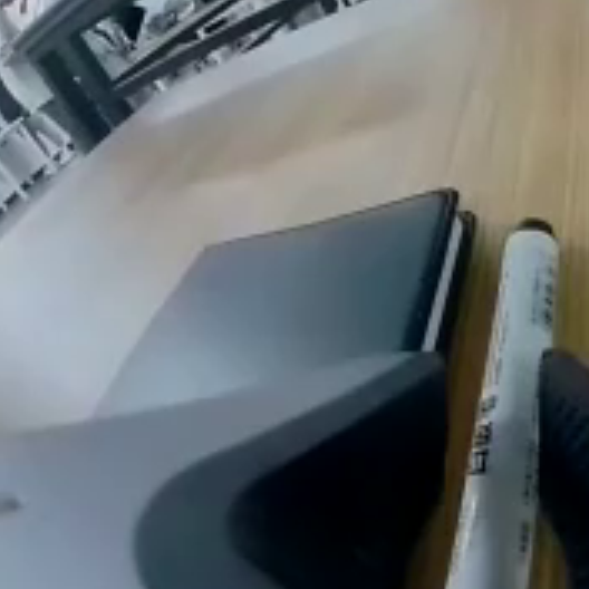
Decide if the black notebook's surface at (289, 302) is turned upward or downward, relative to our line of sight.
up
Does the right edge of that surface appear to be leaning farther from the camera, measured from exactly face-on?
nope
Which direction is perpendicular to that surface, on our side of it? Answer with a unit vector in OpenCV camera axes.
x=-0.58, y=-0.62, z=-0.52
